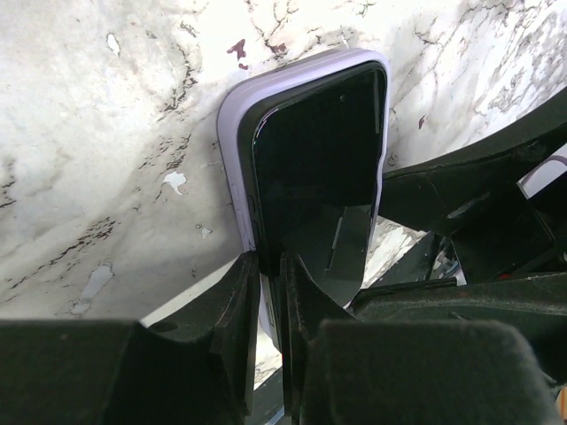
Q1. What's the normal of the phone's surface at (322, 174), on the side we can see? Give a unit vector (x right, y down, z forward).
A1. x=0.62, y=0.44, z=-0.65

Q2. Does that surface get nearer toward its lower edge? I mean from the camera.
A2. no

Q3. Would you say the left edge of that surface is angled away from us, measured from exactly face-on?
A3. no

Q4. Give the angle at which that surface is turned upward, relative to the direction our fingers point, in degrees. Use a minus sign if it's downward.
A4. 15

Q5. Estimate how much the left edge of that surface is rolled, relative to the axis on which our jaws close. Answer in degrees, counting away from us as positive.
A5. -39

